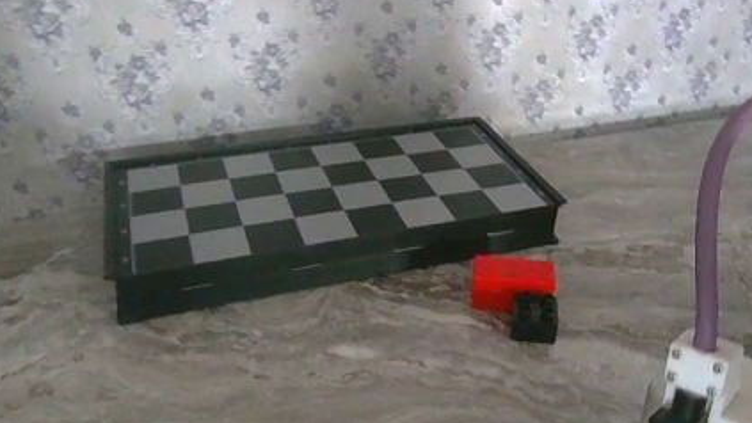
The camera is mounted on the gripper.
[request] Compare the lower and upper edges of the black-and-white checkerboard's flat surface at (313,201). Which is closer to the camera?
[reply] Lower
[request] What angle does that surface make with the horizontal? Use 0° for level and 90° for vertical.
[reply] 0 degrees
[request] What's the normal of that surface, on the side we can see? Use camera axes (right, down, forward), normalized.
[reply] x=-0.01, y=-0.86, z=-0.51
